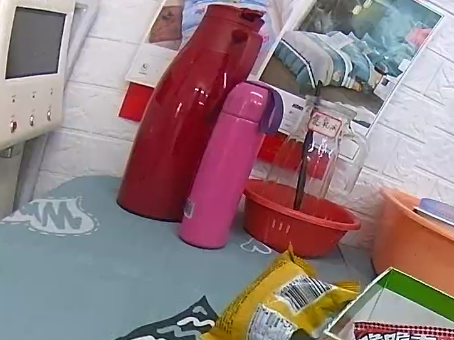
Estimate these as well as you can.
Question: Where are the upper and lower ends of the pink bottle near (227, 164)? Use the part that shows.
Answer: (261, 83) and (200, 247)

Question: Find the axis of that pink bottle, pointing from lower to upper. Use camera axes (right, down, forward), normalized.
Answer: [0.30, -0.93, -0.20]

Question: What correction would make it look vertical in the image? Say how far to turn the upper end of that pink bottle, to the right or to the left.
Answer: Turn it left by 21 degrees.

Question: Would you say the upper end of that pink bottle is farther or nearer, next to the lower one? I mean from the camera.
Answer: Nearer.

